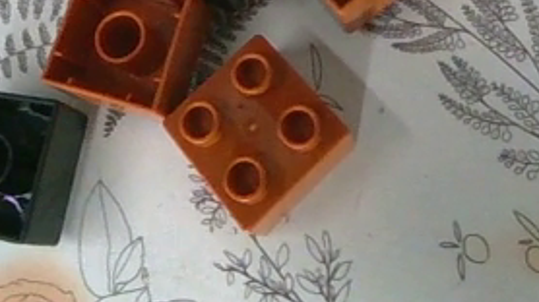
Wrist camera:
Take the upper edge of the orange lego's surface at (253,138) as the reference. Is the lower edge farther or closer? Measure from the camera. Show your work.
Normal (right, down, forward): [-0.17, -0.15, -0.97]
Result: Closer

